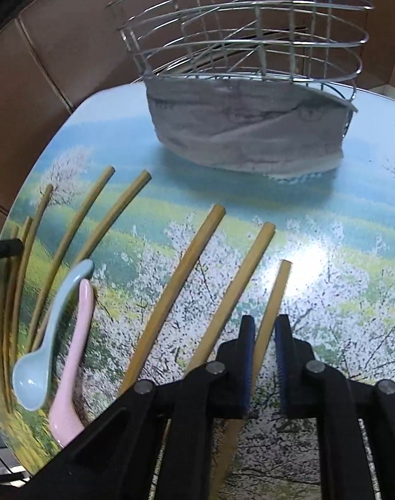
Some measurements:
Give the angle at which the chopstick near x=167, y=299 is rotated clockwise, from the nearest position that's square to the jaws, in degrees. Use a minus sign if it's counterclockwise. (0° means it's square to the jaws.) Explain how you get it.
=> Ends: upper x=222, y=206; lower x=122, y=395
Axis, lower to upper (right, down, forward): (0.51, -0.85, 0.16)
Fingers: (0.27, -0.22, 0.94)
Result: 30
